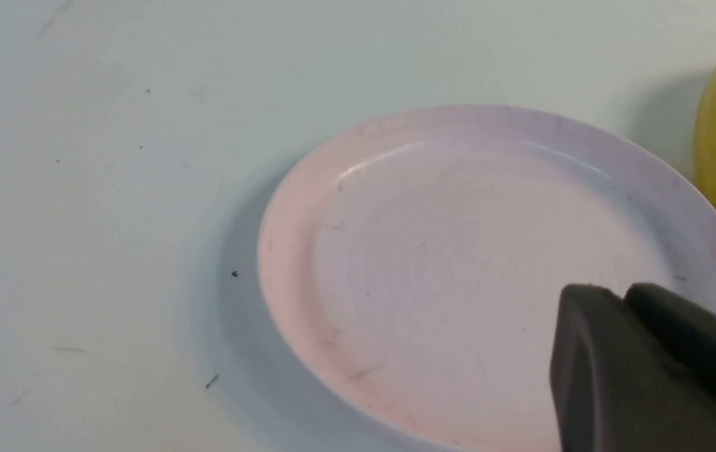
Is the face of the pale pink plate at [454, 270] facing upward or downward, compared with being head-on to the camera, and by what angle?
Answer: 40° up
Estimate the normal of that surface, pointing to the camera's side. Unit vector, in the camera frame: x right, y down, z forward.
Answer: (-0.01, -0.69, -0.72)
